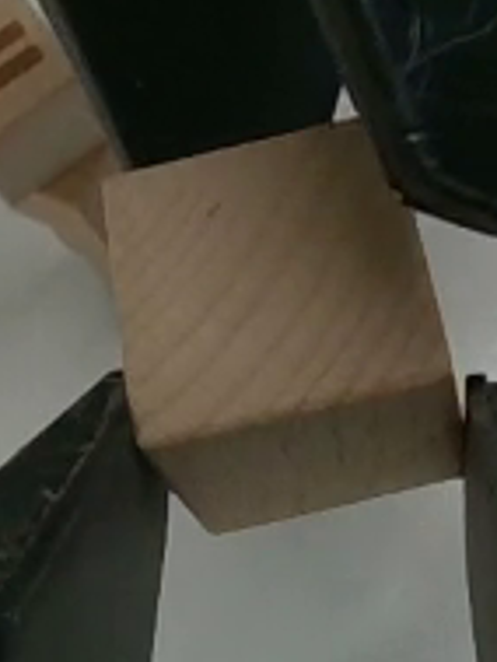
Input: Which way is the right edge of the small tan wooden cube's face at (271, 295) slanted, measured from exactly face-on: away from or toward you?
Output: Toward me.
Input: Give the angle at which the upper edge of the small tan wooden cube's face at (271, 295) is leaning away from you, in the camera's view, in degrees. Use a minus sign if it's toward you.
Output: 27
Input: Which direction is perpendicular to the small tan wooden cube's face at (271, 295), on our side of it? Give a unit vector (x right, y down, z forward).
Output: [-0.19, -0.42, -0.89]
